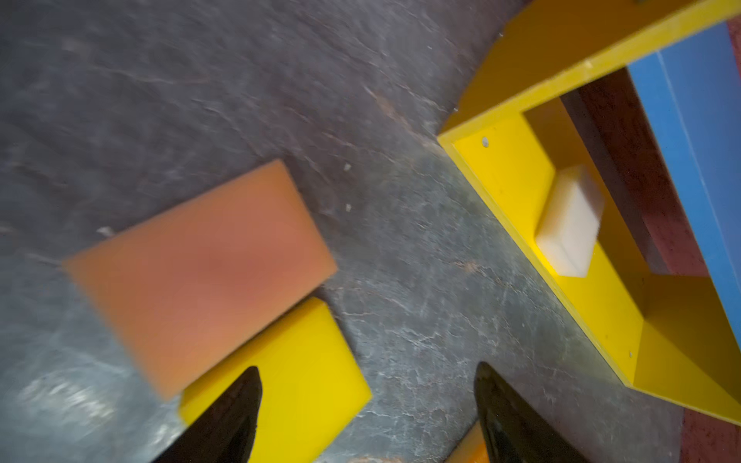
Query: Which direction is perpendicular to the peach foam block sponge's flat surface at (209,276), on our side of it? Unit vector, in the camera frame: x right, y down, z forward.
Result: (0.51, -0.04, -0.86)
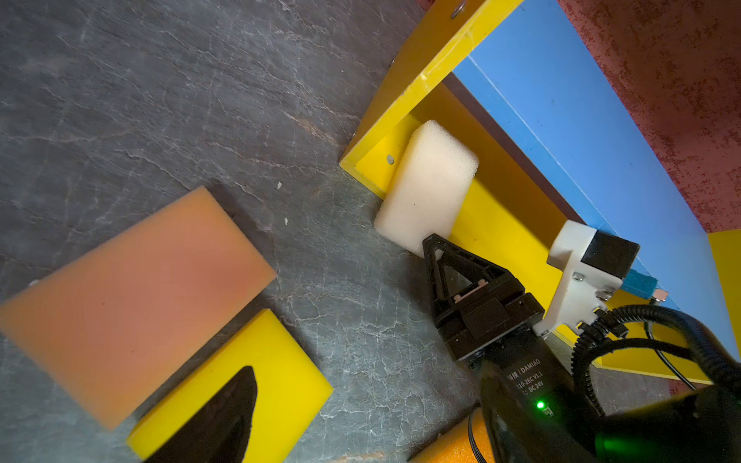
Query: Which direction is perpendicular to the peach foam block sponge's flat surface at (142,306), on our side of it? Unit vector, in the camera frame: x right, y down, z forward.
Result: (0.53, -0.22, -0.82)
